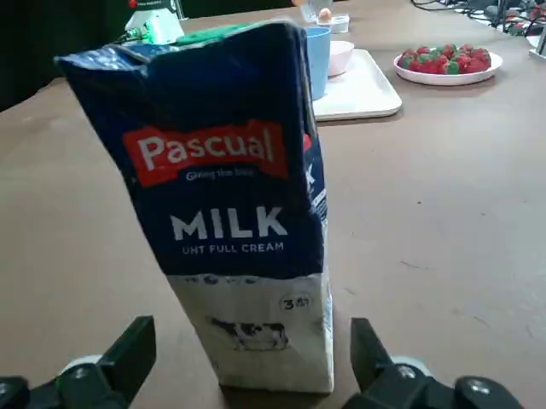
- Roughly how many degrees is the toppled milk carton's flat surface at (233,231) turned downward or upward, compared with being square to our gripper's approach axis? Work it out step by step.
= Normal (right, down, forward): (-0.08, 0.59, -0.80)
Fingers: (0.01, -0.11, 0.99)
Result: 30° down.
